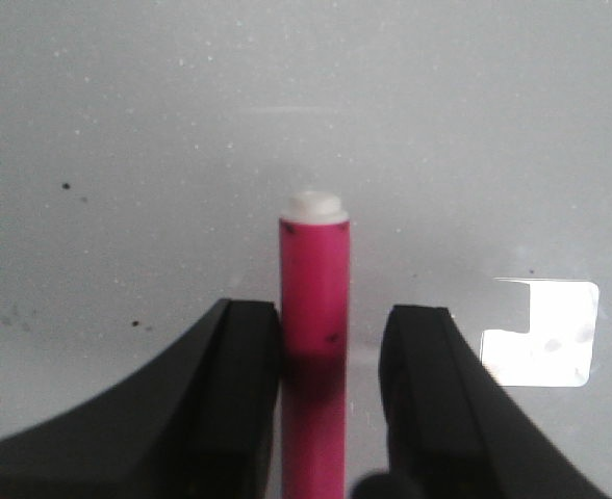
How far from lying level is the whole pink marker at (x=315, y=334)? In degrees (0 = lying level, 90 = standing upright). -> 4°
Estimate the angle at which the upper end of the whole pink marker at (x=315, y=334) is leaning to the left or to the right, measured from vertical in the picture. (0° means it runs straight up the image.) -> 0°
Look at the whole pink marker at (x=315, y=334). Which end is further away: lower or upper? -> lower
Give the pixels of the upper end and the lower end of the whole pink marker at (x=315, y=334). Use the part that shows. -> (x=315, y=191) and (x=314, y=498)
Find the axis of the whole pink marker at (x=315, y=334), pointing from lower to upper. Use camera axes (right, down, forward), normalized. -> (0.00, -0.96, -0.28)
